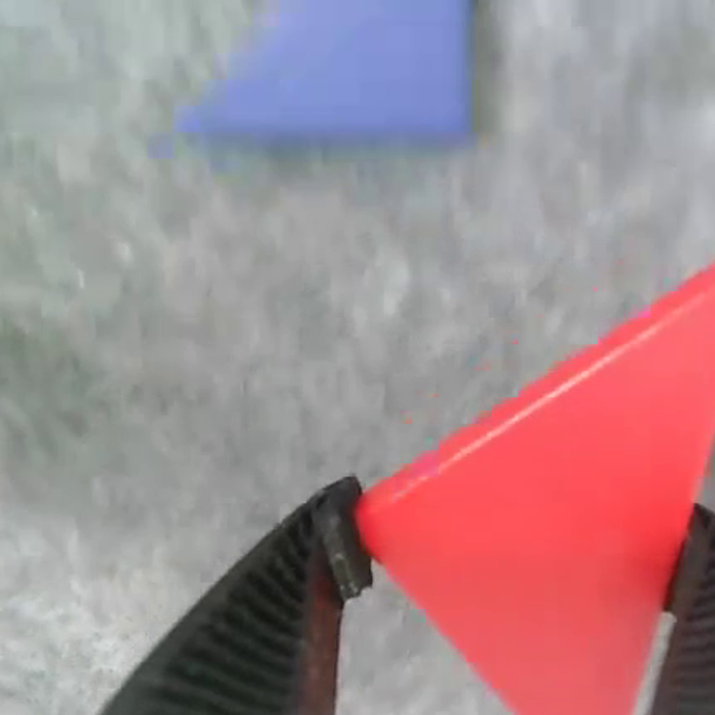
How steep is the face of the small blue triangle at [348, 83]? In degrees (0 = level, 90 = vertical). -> 6 degrees
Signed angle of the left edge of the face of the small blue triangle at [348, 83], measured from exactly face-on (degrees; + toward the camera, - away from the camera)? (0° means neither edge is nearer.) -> -13
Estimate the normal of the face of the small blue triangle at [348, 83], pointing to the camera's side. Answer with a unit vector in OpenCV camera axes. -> x=-0.21, y=0.39, z=-0.90
